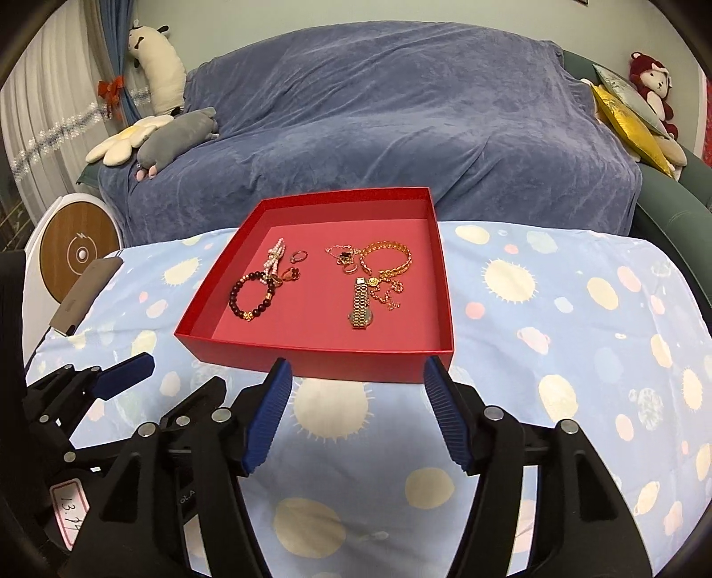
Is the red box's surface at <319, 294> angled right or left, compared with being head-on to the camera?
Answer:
Left
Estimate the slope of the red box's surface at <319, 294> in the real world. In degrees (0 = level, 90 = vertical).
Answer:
1 degree
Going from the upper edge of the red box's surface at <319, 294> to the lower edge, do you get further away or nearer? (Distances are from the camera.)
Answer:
Nearer
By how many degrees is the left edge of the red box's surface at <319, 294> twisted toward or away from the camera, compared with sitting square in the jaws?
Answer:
Away by 8 degrees
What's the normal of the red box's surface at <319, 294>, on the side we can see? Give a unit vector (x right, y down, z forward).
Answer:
(-0.13, -0.68, -0.72)
